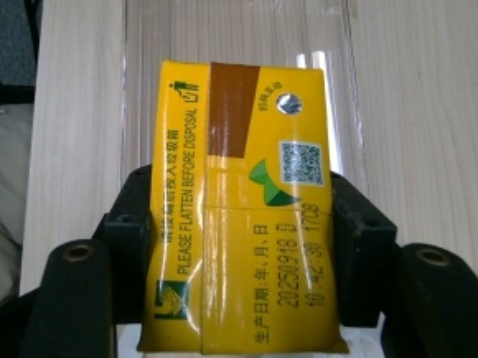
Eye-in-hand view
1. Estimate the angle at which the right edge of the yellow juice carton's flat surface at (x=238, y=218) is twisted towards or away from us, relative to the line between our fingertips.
Towards us by 1°
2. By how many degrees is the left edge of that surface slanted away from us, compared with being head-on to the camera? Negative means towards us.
-6
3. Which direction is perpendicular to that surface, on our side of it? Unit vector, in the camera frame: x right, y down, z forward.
x=0.10, y=-0.22, z=-0.97
